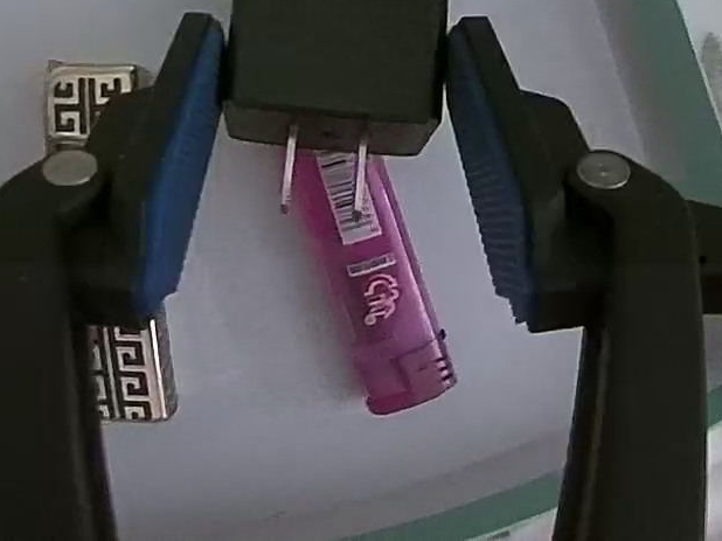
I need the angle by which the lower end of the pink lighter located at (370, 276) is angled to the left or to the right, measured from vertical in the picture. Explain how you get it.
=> Ends: lower (423, 402); upper (319, 146)
Result: 22 degrees to the right.
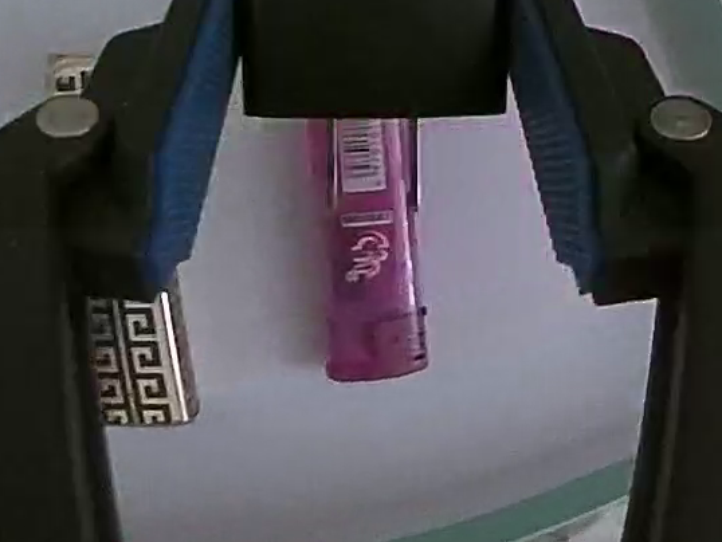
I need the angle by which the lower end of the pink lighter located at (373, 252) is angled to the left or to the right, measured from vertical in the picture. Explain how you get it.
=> Ends: lower (375, 382); upper (371, 119)
Result: 1 degree to the right.
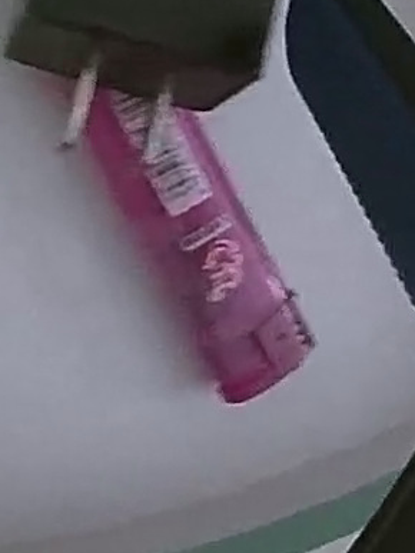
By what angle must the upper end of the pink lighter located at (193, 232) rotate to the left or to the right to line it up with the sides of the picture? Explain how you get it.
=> Ends: upper (101, 80); lower (285, 381)
Result: Turn it 31 degrees to the right.
